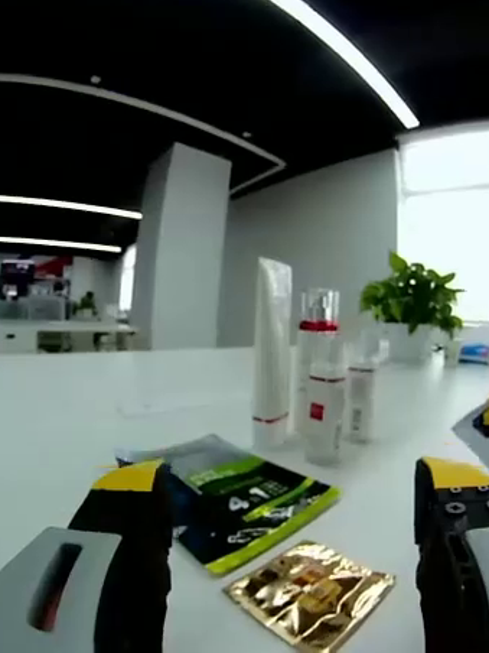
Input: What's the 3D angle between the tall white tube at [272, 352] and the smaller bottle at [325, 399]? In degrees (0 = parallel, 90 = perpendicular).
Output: 3 degrees
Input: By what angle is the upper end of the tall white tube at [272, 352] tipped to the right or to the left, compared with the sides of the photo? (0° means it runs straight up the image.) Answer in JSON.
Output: {"direction": "right", "degrees": 1}
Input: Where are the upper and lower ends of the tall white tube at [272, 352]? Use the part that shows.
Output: [274, 258] and [270, 447]
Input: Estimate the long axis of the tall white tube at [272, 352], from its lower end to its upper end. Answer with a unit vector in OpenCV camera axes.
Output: [0.02, -1.00, -0.04]
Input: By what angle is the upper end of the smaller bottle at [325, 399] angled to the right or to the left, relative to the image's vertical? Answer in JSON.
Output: {"direction": "right", "degrees": 5}
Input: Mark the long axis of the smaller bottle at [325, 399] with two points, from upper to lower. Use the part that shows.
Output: [329, 334] and [319, 464]
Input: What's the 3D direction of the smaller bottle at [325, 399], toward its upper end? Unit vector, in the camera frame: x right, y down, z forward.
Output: [0.06, -1.00, -0.01]
